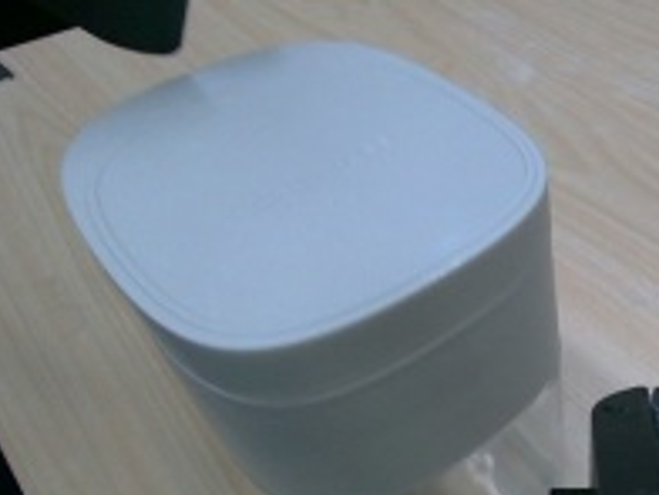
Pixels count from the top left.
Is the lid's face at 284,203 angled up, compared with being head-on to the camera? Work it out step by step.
Normal (right, down, forward): (-0.25, -0.74, -0.62)
Result: yes
